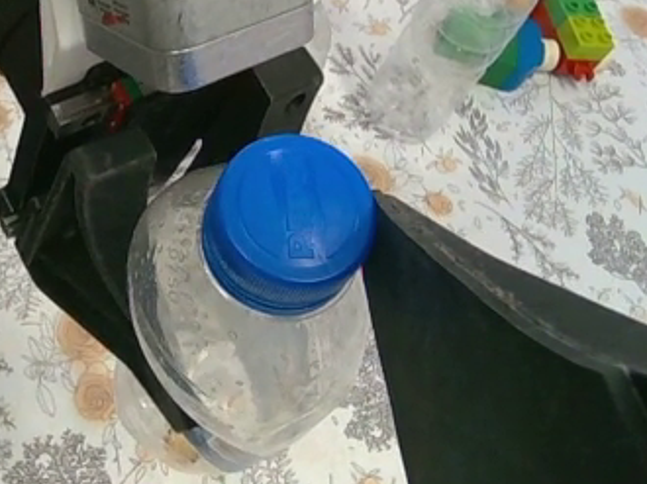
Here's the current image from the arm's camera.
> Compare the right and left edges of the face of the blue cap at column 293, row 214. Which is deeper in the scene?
Right.
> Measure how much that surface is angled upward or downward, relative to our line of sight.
Up by 25 deg.
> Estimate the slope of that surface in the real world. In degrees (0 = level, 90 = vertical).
8 deg.
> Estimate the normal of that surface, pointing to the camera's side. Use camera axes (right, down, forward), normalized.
x=0.19, y=-0.38, z=-0.90
